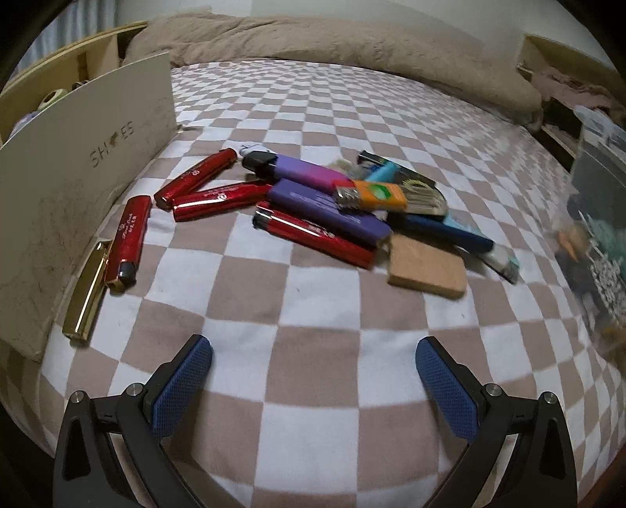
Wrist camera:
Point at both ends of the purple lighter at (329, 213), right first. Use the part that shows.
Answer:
(387, 241) and (270, 187)
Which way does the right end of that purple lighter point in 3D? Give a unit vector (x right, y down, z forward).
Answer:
x=0.87, y=0.45, z=-0.21
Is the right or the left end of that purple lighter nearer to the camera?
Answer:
right
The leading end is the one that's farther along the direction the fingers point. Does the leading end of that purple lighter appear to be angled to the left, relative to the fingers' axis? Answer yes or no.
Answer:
yes
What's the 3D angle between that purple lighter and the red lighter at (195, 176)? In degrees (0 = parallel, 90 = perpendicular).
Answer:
87°
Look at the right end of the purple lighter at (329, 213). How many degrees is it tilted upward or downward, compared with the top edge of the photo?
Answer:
down by 25°
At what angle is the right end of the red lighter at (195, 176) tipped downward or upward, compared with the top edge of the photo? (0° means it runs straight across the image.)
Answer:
up by 33°
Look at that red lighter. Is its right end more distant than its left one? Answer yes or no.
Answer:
yes
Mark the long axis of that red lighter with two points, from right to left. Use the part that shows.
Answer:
(236, 152) and (156, 204)
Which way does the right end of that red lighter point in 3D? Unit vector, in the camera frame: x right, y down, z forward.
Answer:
x=0.53, y=-0.63, z=0.57
